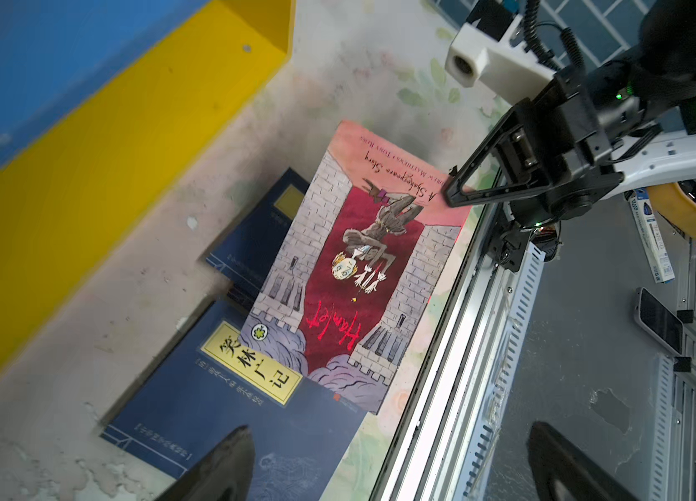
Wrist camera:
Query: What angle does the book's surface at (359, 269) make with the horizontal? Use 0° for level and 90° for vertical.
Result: 26 deg.
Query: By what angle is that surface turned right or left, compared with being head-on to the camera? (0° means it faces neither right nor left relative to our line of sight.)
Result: 6 deg left.
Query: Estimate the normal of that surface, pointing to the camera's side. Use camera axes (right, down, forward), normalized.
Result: (-0.15, -0.05, -0.99)
